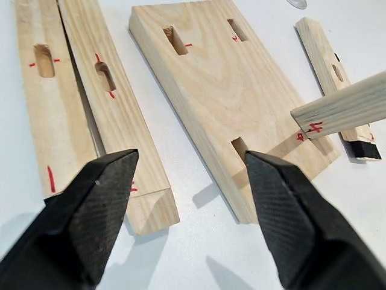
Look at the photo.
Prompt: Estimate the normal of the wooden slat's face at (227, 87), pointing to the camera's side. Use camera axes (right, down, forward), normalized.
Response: x=0.29, y=-0.35, z=-0.89

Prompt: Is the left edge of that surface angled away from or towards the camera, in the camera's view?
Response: Towards

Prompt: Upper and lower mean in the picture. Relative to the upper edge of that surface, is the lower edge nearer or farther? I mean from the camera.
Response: Nearer

